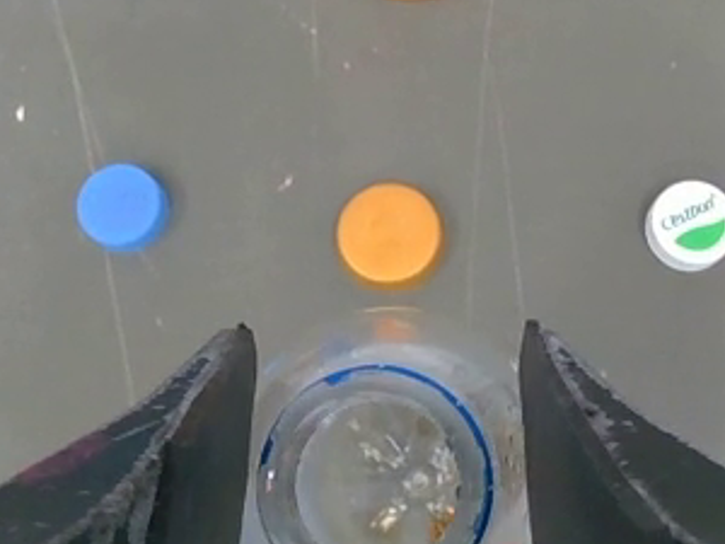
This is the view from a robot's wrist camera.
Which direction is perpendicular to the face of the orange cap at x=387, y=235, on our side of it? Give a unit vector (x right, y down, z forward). (-0.10, -0.24, -0.97)
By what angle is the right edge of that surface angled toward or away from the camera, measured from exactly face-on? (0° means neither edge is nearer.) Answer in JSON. {"direction": "toward", "degrees": 5}
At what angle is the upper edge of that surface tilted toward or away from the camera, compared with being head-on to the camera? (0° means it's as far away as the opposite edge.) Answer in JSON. {"direction": "away", "degrees": 16}
